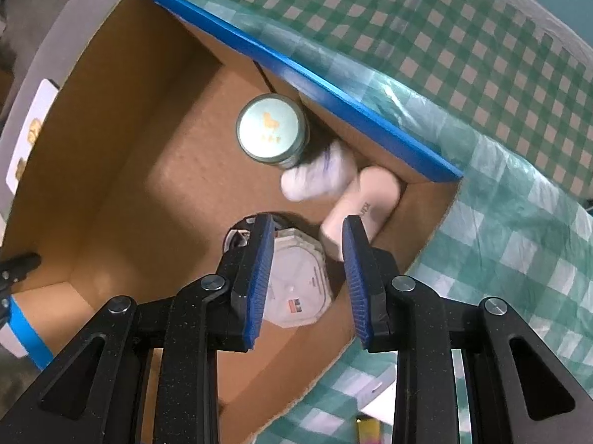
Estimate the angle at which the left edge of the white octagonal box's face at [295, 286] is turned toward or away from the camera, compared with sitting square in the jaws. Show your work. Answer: Normal (right, down, forward): x=0.00, y=0.24, z=-0.97
Line between the fingertips: x=1.00, y=0.01, z=-0.03
Result: toward by 2 degrees
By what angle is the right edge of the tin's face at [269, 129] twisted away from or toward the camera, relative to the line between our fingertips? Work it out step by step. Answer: Normal (right, down, forward): x=-0.12, y=0.13, z=-0.98
Line between the fingertips: x=1.00, y=0.01, z=-0.03
Result: toward by 5 degrees
